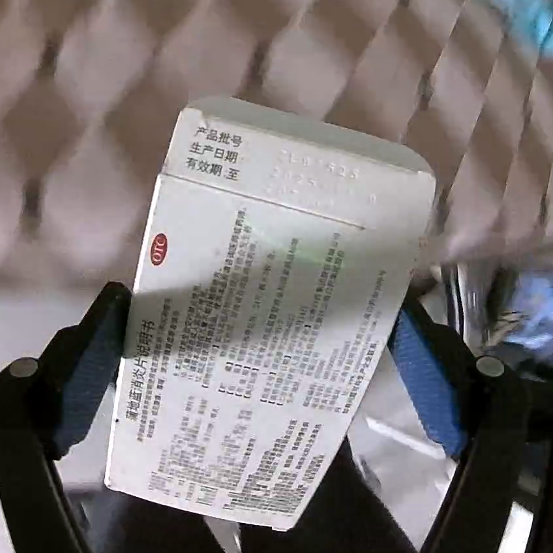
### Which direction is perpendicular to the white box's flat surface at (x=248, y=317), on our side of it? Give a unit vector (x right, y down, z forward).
(0.03, 0.30, -0.95)

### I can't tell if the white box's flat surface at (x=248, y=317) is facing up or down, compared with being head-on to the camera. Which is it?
down

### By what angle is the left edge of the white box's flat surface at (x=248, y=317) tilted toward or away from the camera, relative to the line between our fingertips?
2° away from the camera

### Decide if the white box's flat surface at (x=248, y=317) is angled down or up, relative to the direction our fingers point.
up

